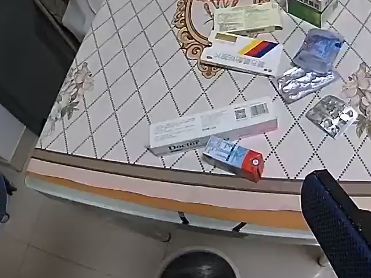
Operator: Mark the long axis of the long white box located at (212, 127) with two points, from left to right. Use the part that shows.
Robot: (147, 142) and (276, 111)
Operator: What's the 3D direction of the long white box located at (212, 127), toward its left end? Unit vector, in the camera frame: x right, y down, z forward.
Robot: [-0.96, 0.22, 0.16]
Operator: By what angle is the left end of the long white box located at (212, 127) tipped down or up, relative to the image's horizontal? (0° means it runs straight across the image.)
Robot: Down by 14 deg
